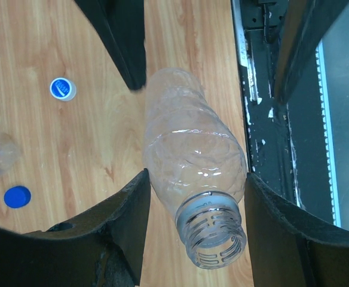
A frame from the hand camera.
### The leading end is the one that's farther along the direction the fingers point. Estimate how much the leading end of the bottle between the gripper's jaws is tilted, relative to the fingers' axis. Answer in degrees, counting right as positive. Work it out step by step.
Ends: upper <165, 68>; lower <222, 266>
Axis, lower to upper (right, down, forward): (-0.17, -0.71, 0.68)
Fingers: (0.07, -0.77, 0.63)
Result: -14

